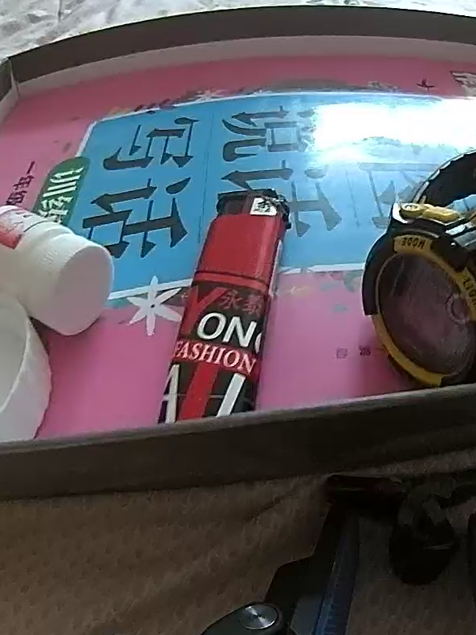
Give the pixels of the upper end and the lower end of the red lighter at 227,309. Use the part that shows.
256,187 and 206,433
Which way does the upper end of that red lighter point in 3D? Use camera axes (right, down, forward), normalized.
[0.14, -0.80, 0.58]
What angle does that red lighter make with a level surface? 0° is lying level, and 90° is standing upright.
0°
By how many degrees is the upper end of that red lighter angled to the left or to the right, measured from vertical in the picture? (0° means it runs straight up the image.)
right by 12°
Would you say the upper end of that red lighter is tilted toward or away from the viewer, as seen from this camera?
away
